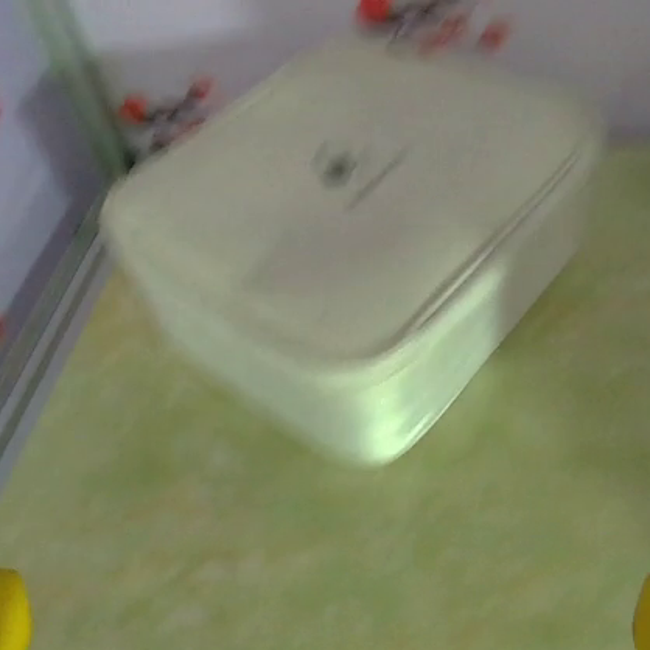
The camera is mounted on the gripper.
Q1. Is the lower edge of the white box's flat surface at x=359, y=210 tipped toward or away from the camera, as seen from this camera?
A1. toward

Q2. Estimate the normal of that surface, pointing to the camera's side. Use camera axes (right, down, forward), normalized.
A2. x=-0.12, y=-0.63, z=-0.77

